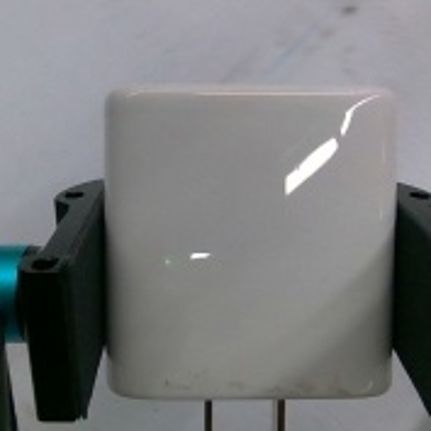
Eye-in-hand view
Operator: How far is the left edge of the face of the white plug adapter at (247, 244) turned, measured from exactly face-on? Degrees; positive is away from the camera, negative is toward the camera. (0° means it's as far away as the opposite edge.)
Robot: -7
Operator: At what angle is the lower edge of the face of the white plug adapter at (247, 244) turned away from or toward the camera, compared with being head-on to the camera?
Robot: Away from the camera by 7°
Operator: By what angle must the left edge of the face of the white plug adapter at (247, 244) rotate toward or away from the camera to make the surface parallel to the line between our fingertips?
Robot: Turn it away from the camera by 2°
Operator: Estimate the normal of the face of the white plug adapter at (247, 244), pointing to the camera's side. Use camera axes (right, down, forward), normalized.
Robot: x=0.07, y=0.06, z=-1.00
